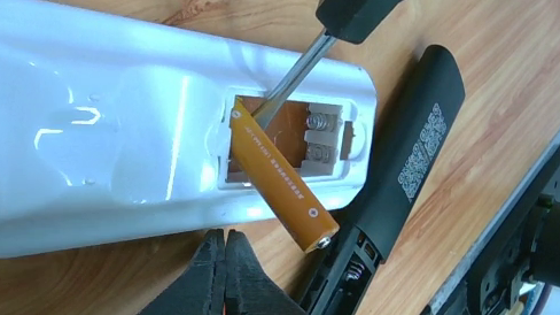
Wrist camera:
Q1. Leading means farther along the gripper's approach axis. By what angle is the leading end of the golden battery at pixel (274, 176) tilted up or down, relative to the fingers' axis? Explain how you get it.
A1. Ends: upper (226, 108); lower (323, 245)
Axis, lower to upper (right, down, forward): (-0.54, -0.74, 0.40)
Fingers: (-0.06, -0.75, 0.66)
Result: Up by 10°.

